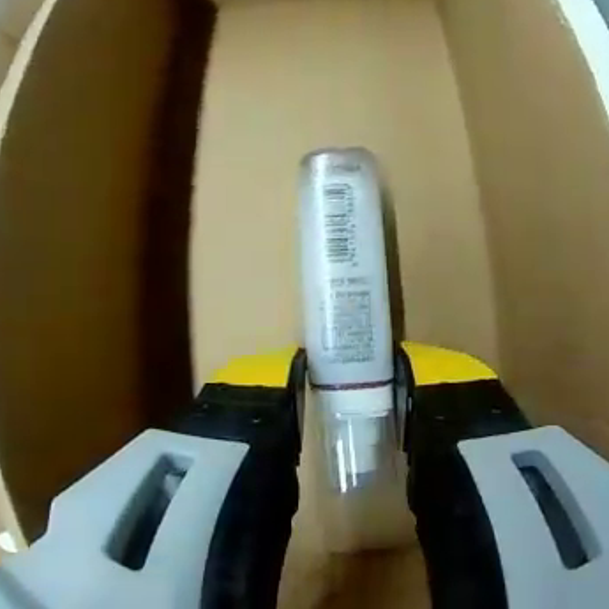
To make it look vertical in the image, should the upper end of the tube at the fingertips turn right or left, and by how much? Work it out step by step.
Ends: upper (334, 148); lower (363, 492)
Result: Turn it right by 5°
